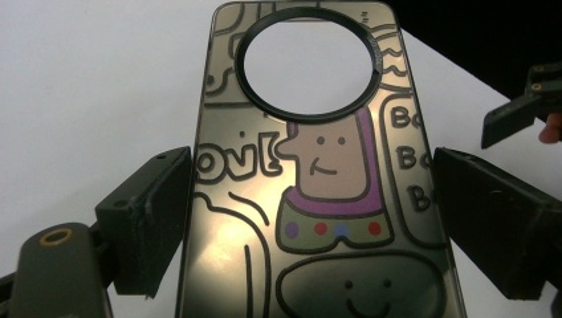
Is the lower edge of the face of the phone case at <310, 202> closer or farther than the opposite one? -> Closer.
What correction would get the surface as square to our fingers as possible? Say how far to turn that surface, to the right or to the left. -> Turn it right by 1 degree.
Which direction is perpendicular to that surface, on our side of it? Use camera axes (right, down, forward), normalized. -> (-0.01, -0.41, -0.91)
